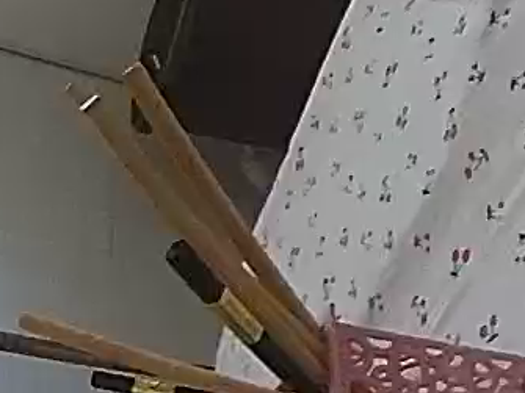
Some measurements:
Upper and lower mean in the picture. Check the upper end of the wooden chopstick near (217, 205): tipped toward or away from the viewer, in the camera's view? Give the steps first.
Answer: Ends: upper (127, 68); lower (314, 337)
Axis, lower to upper (right, down, forward): [-0.56, -0.78, -0.28]
Result: toward the viewer
